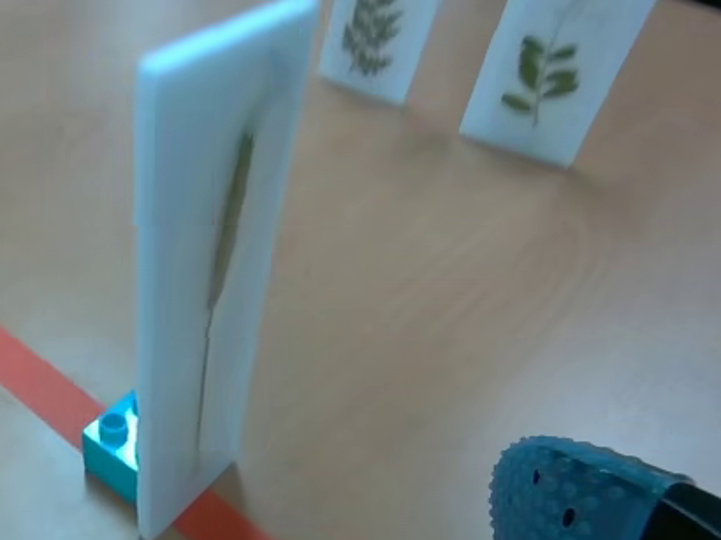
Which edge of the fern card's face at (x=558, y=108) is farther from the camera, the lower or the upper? The lower edge
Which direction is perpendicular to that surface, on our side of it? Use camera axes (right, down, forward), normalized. (-0.24, 0.54, -0.81)
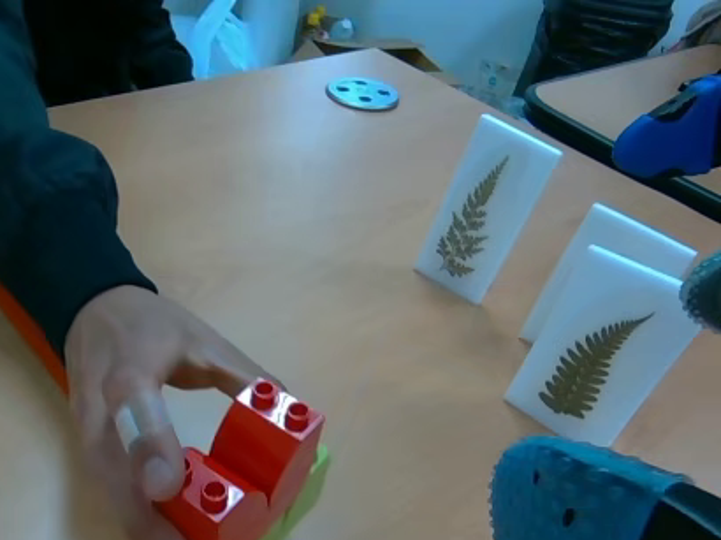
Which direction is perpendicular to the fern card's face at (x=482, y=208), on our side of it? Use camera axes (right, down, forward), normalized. (-0.45, 0.36, -0.82)
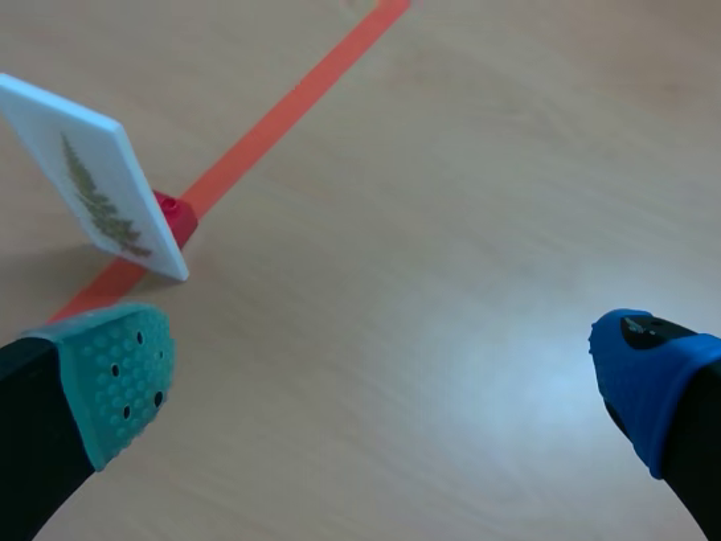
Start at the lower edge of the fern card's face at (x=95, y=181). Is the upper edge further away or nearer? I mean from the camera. Nearer
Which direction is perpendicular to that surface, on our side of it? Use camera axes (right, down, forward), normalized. (-0.38, 0.77, -0.51)
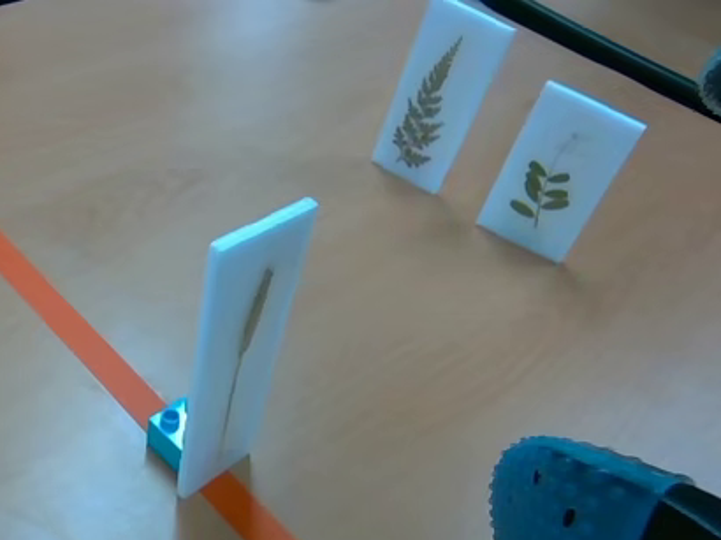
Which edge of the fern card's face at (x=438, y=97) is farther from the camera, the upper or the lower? The lower edge
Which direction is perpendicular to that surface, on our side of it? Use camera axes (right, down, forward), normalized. (-0.39, 0.47, -0.79)
